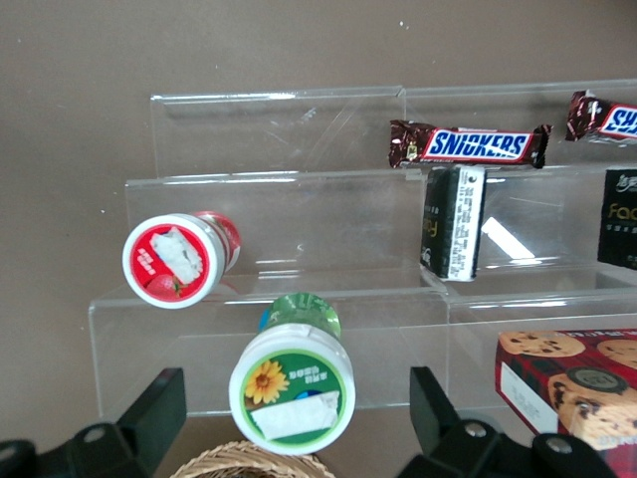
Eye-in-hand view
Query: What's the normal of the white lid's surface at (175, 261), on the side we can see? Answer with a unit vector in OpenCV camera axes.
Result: [0.03, 0.13, -0.99]
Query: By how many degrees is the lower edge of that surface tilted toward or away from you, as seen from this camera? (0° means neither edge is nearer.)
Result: away by 11 degrees
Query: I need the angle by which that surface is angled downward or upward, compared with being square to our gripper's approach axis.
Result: down by 1 degree
